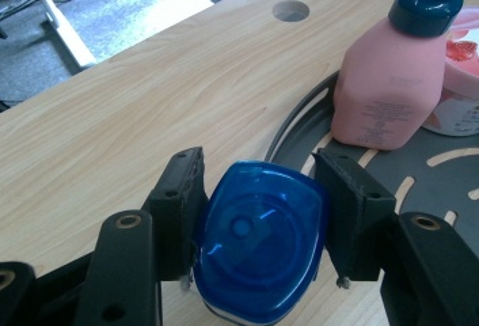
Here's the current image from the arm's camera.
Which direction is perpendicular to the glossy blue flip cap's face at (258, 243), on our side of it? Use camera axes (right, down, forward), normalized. (-0.08, -0.35, -0.93)
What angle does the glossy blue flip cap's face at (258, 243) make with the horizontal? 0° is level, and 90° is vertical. 10 degrees
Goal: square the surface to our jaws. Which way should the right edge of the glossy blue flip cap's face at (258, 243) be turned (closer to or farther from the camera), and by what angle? turn it farther from the camera by 6 degrees
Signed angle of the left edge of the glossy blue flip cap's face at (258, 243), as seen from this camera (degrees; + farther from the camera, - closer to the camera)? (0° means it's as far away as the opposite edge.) 1
